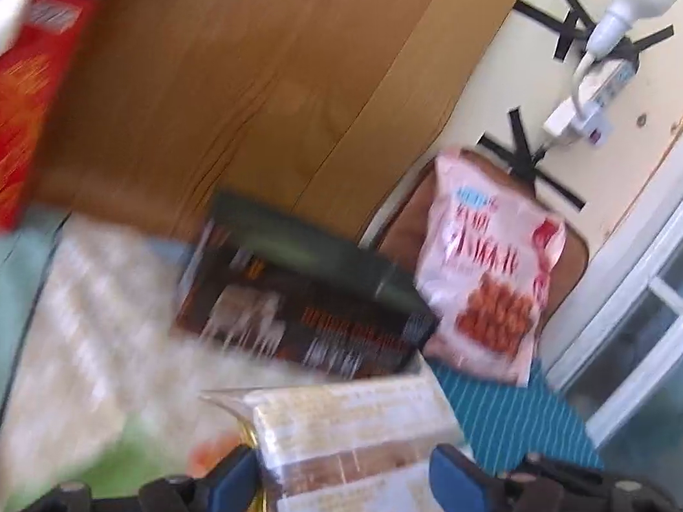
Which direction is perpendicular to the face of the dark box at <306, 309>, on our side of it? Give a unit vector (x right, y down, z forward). [0.26, 0.37, -0.89]
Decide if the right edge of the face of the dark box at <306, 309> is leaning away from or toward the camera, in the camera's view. Away from the camera
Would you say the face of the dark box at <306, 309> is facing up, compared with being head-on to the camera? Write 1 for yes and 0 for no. 0
